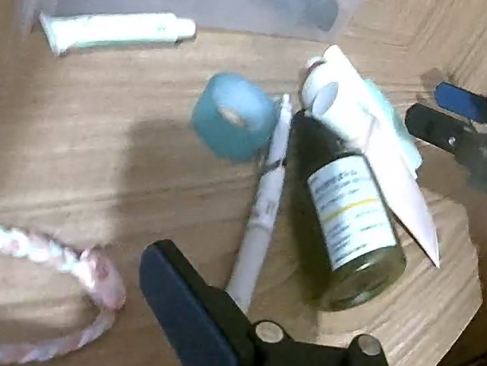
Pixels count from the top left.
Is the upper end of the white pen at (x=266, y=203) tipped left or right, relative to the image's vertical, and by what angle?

right by 14°

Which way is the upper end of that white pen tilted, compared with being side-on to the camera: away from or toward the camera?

away

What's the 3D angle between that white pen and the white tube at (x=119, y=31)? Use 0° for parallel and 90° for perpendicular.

49°

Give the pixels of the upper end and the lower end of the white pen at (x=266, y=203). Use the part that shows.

(x=287, y=94) and (x=232, y=309)

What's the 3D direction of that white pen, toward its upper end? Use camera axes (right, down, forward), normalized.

[0.22, -0.75, 0.62]

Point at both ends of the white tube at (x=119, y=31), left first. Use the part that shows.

(x=40, y=35) and (x=197, y=30)

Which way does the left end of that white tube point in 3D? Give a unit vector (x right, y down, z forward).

[-0.78, 0.14, -0.61]

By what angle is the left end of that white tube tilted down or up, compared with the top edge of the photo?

down by 2°

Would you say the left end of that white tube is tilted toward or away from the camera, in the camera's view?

toward

